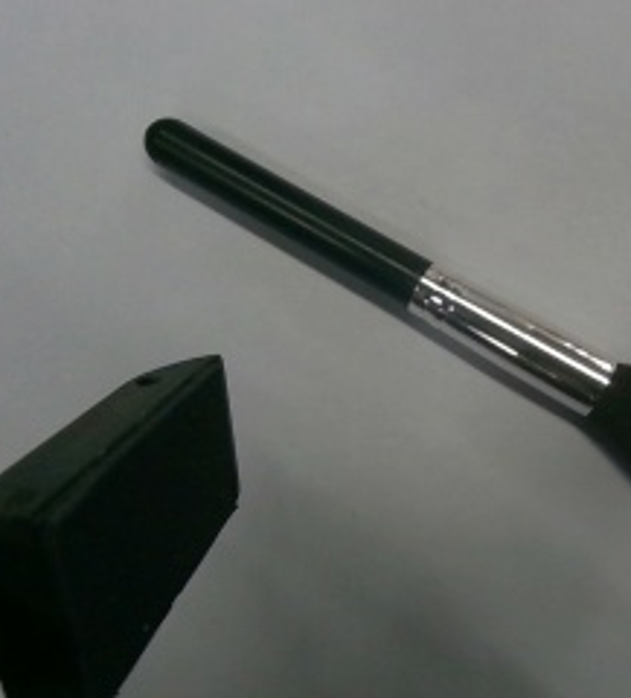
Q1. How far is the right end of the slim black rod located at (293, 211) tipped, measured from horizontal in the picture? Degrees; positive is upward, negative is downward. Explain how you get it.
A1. Ends: right (418, 284); left (149, 127)
Result: -30

